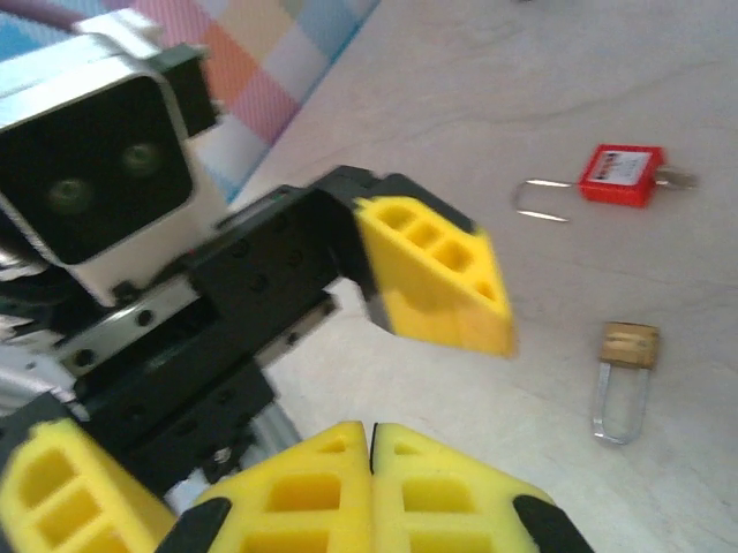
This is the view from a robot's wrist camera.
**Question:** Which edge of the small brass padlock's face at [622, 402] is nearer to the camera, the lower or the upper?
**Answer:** lower

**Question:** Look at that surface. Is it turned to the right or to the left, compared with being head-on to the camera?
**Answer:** left

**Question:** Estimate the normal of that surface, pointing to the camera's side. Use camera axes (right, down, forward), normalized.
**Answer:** x=-0.59, y=-0.43, z=-0.68

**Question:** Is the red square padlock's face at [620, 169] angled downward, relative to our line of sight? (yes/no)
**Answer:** no

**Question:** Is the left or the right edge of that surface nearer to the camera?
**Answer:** right

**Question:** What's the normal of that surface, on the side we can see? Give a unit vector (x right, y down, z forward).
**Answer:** x=-0.62, y=-0.42, z=-0.67

